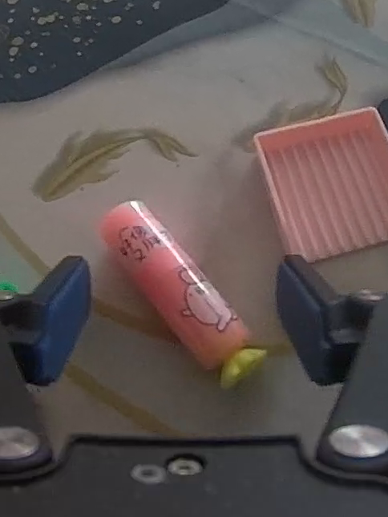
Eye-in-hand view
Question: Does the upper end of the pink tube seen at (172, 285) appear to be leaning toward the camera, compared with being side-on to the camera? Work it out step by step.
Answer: Ends: upper (112, 208); lower (232, 360)
Axis, lower to upper (right, down, forward): (-0.60, -0.73, 0.34)
Result: No

